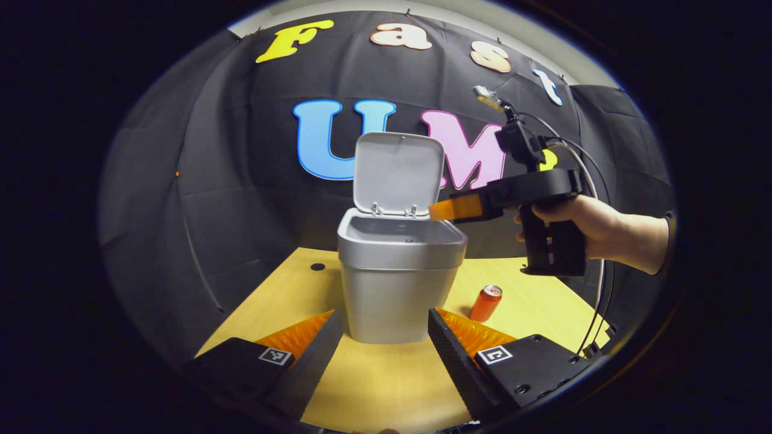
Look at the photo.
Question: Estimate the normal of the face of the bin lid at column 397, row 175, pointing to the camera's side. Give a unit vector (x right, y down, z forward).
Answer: [0.09, 0.37, -0.92]

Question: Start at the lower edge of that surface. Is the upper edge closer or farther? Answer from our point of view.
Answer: closer

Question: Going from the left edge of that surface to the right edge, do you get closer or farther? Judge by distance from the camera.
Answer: farther

